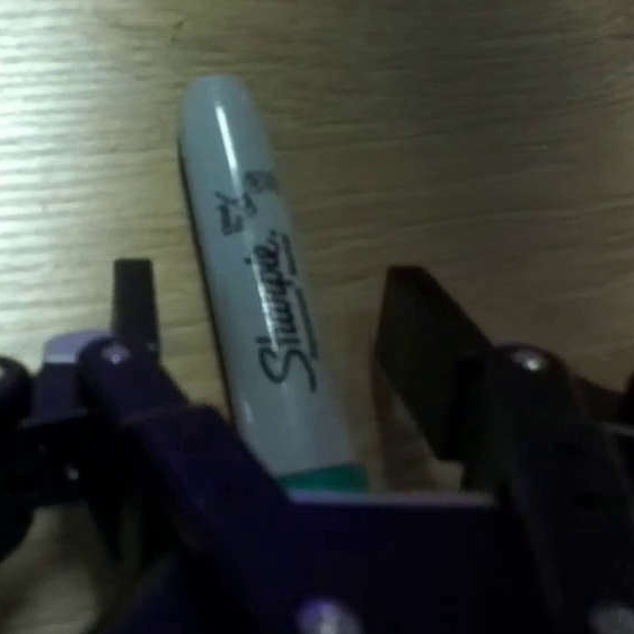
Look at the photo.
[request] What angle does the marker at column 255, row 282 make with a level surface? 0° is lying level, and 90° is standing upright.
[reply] 1 degree
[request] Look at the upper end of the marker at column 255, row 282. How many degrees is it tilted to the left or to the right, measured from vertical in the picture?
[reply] left by 13 degrees
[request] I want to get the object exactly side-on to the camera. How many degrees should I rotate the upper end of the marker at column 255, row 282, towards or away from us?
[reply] turn it towards us by 14 degrees
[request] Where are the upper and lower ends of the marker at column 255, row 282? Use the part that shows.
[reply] column 206, row 76 and column 307, row 500
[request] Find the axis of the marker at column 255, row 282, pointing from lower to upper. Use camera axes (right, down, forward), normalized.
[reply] [-0.23, -0.96, 0.17]
